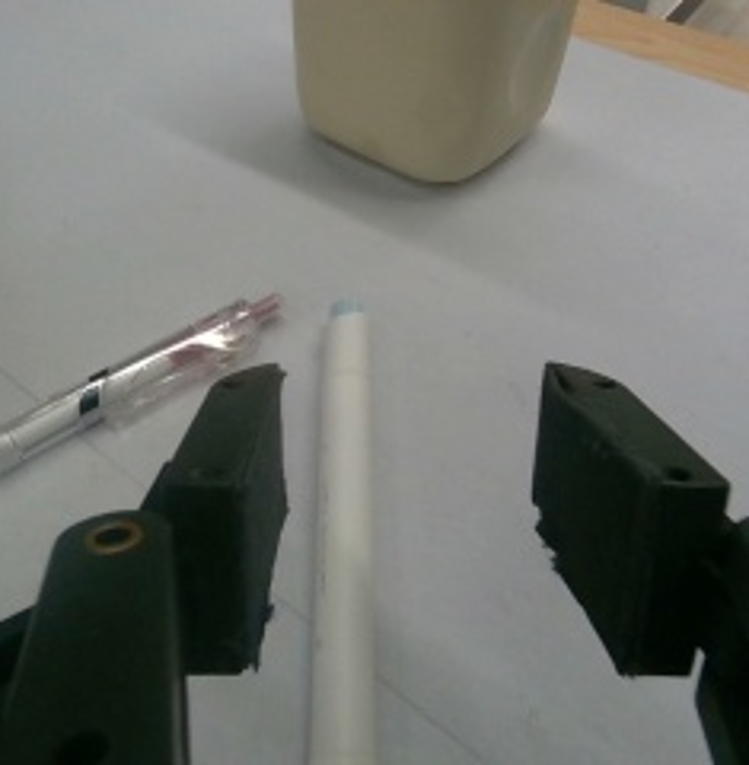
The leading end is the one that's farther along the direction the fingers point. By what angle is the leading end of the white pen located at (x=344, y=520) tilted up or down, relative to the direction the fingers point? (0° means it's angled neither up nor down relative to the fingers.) Up by 36°
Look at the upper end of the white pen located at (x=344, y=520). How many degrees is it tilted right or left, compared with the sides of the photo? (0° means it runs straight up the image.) Right by 1°
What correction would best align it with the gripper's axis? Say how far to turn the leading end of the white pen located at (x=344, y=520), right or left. Turn it left by 1°
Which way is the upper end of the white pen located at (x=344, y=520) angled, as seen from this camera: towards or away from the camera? Away from the camera
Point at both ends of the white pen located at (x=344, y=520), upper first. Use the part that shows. (x=348, y=304) and (x=340, y=763)
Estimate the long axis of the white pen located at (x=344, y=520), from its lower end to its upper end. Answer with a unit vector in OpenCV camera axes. [-0.01, -0.81, 0.59]
